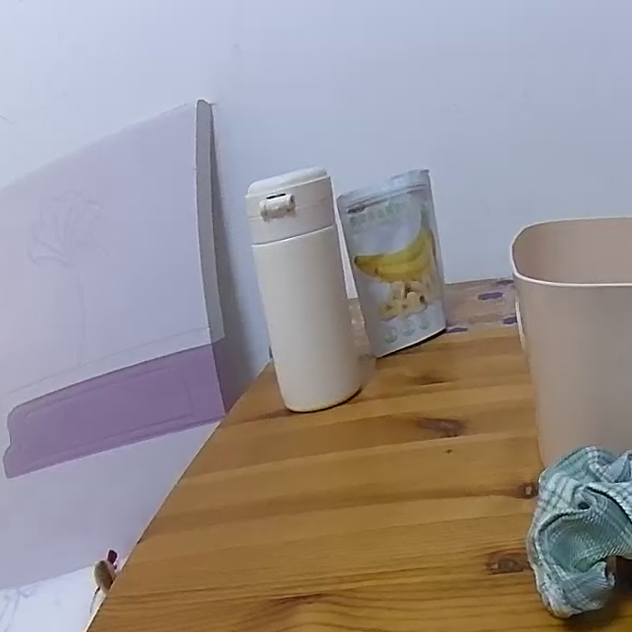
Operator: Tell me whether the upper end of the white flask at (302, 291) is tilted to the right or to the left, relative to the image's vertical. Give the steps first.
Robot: Ends: upper (282, 174); lower (329, 408)
Result: to the left
